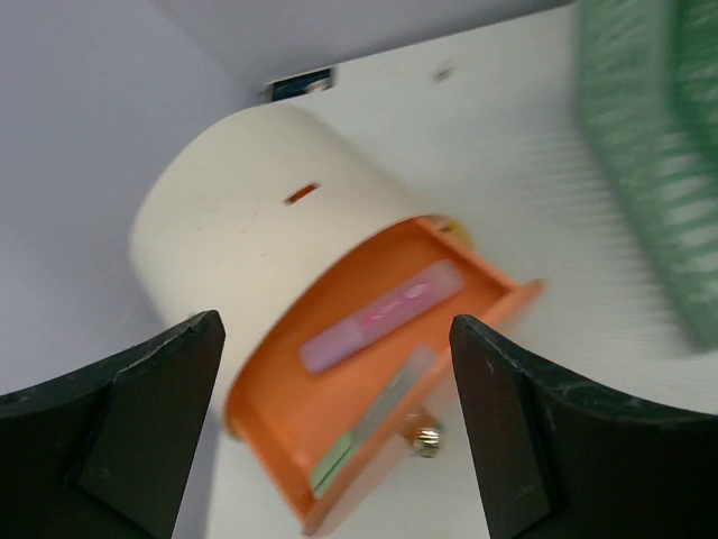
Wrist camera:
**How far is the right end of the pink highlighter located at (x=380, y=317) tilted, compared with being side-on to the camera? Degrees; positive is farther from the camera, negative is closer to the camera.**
-9

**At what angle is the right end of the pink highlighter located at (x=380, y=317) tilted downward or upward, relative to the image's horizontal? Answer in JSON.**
{"direction": "up", "degrees": 31}

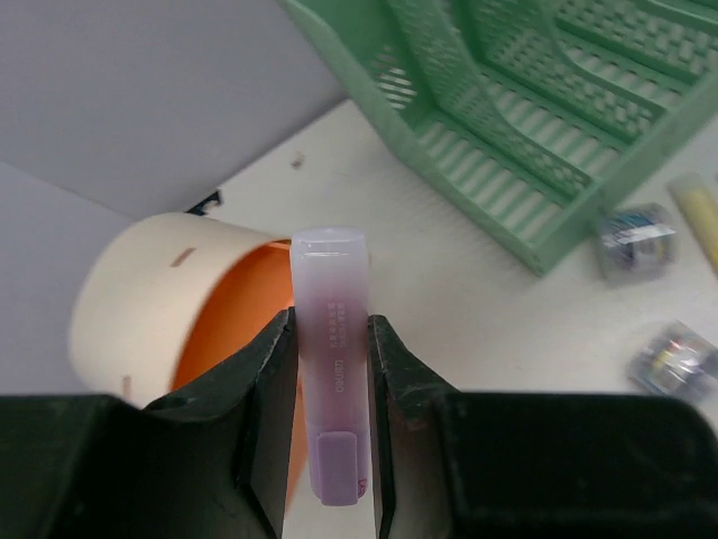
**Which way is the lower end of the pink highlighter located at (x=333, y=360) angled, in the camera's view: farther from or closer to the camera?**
Farther.

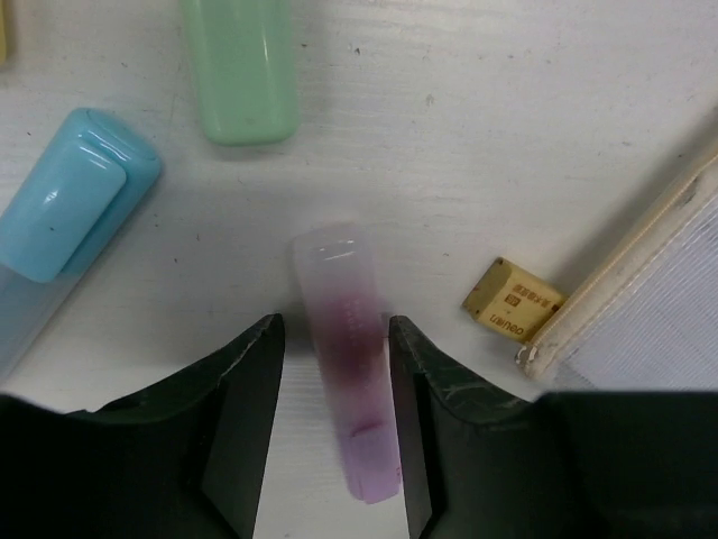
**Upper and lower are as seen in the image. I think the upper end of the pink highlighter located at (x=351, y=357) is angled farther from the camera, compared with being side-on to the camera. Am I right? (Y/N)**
N

